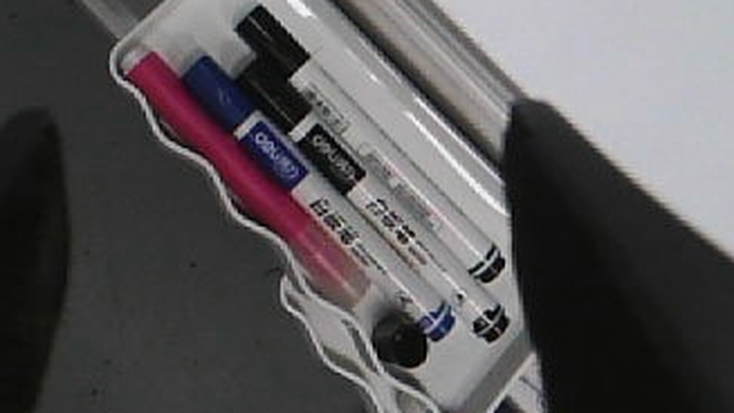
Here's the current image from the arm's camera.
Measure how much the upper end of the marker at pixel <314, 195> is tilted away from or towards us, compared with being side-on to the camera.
Towards by 7 deg.
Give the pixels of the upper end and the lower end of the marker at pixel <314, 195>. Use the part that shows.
<190, 67> and <447, 333>
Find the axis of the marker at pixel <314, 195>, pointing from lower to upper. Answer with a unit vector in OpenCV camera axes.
(-0.70, -0.69, -0.16)
